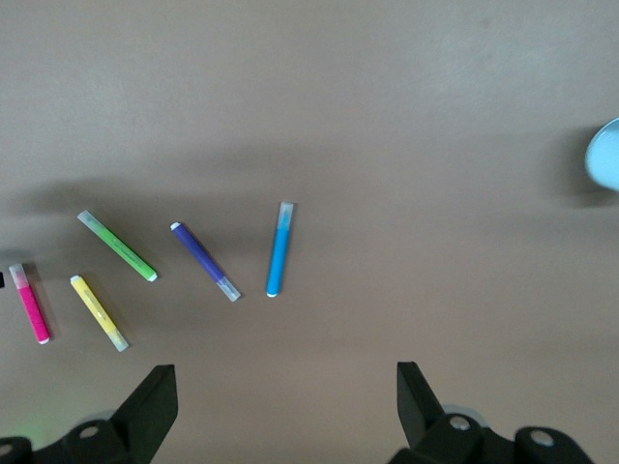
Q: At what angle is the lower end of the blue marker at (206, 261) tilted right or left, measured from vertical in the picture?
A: 39 deg right
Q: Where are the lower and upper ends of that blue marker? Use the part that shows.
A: (237, 299) and (174, 222)
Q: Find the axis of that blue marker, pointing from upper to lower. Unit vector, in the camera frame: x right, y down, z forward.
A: (0.58, 0.79, 0.19)
